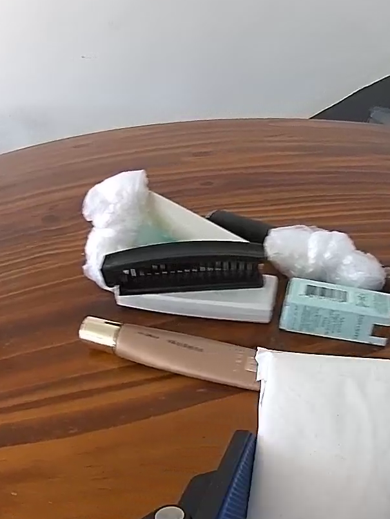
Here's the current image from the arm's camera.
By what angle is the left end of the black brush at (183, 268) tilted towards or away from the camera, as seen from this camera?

away from the camera by 6°

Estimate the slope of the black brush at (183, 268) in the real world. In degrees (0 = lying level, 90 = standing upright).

2°

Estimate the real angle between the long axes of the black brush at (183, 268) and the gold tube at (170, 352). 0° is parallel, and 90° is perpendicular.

19°

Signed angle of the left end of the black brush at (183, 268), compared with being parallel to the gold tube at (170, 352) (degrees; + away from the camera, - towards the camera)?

-10

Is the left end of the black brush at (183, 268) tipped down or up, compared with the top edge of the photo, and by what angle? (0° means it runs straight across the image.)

down by 4°

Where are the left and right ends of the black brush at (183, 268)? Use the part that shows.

(101, 276) and (266, 263)

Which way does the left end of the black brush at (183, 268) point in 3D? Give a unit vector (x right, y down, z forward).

(-1.00, 0.06, 0.07)

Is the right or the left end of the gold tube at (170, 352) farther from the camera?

the left end

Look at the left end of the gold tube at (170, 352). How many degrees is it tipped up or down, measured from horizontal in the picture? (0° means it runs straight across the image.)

up by 15°

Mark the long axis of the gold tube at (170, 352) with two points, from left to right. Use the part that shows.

(79, 327) and (261, 374)

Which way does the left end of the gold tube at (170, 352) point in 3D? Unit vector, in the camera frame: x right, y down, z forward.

(-0.94, -0.22, 0.25)

